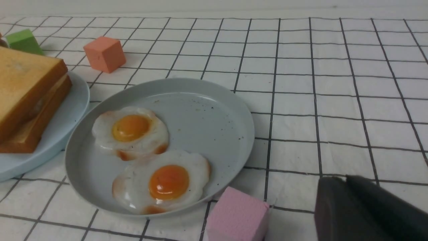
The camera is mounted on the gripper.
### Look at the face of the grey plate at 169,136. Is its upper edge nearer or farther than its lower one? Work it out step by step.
Normal (right, down, forward): [-0.05, -0.73, -0.68]
Result: farther

